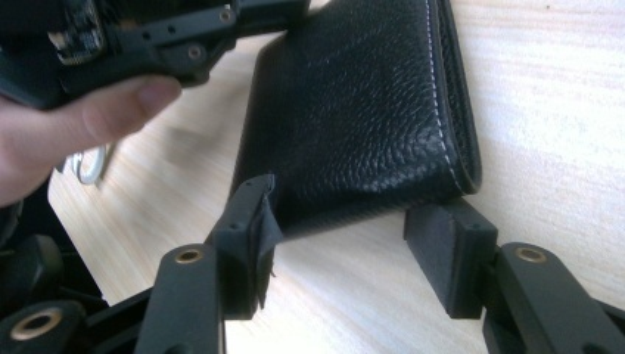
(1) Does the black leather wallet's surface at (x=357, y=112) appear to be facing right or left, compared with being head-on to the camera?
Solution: left
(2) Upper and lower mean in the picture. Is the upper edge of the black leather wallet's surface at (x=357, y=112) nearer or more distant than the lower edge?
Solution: more distant
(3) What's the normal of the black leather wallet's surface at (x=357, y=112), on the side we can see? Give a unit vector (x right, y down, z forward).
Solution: (-0.60, -0.32, -0.73)
